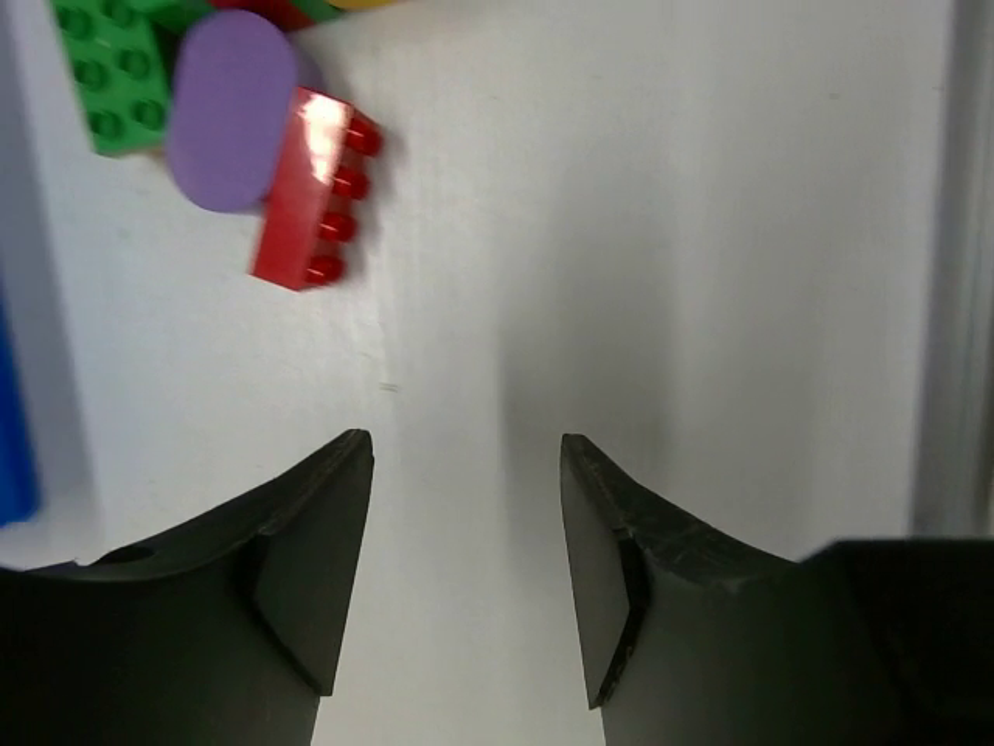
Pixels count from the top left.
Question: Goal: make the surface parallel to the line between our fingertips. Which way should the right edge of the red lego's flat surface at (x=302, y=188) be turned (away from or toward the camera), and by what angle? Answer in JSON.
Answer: {"turn": "away", "degrees": 3}

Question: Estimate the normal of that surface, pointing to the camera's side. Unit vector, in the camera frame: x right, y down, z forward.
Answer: [-0.05, 0.21, -0.98]

